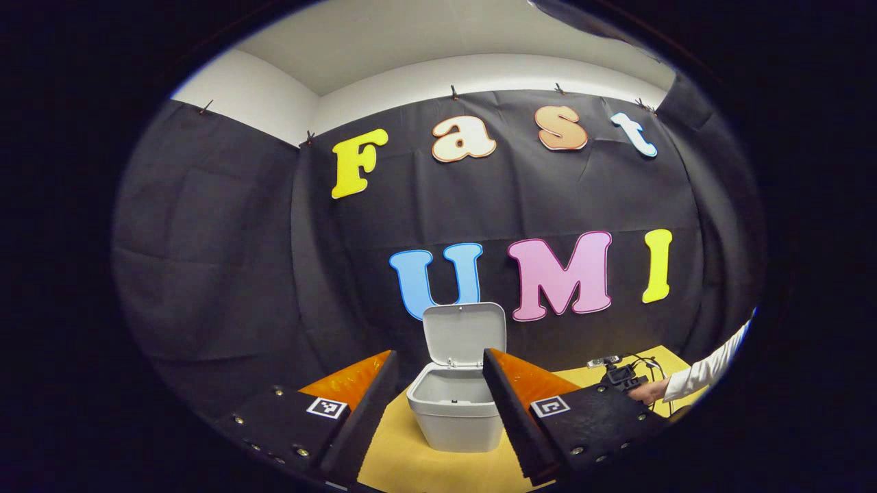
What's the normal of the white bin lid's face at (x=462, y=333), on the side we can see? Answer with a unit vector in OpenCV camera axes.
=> (-0.22, 0.07, -0.97)
